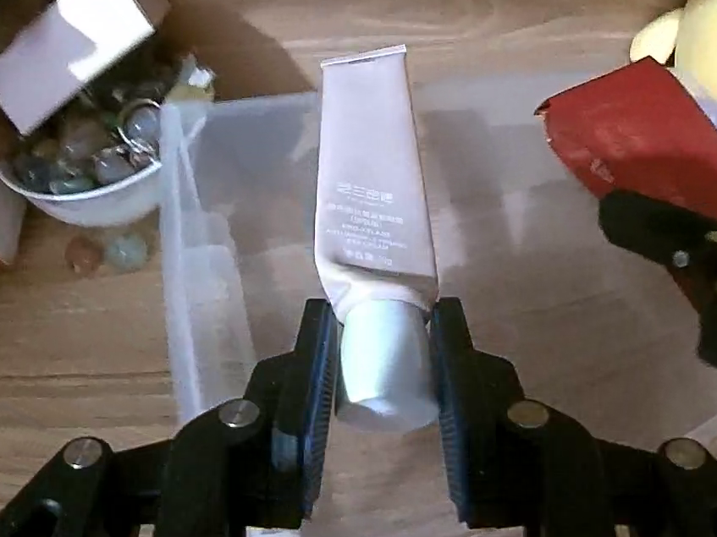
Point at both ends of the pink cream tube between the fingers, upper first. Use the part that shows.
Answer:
(358,49) and (393,432)
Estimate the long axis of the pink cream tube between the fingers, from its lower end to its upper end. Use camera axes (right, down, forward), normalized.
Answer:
x=-0.05, y=-0.77, z=0.63
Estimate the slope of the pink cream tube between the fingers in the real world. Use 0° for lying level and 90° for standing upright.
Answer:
5°
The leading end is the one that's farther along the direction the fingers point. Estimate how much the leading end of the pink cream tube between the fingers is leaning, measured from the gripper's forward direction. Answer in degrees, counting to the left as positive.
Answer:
5
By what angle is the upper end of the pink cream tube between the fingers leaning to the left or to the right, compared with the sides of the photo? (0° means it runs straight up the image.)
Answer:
To the left by 5°
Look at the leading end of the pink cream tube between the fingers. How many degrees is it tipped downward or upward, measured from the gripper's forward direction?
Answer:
Upward by 26°
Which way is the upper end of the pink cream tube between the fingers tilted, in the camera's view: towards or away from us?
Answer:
Away from us
